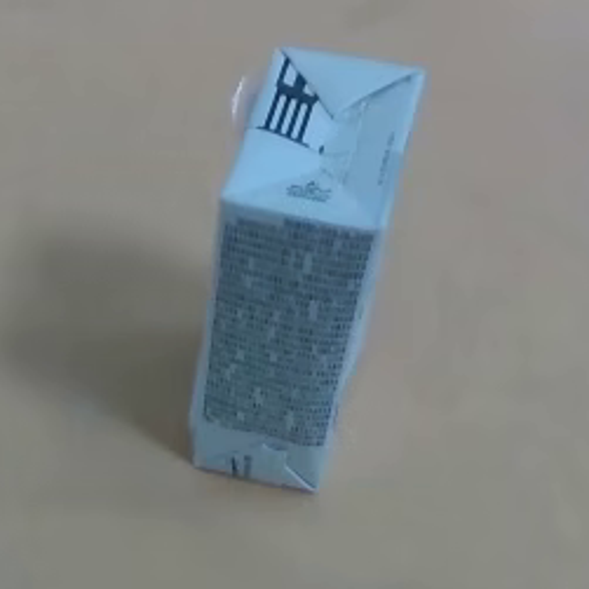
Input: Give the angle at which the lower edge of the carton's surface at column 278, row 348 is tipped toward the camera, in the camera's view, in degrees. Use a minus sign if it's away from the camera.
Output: -45
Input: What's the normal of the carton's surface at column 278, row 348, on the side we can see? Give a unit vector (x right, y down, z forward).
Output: [-0.20, 0.67, -0.71]
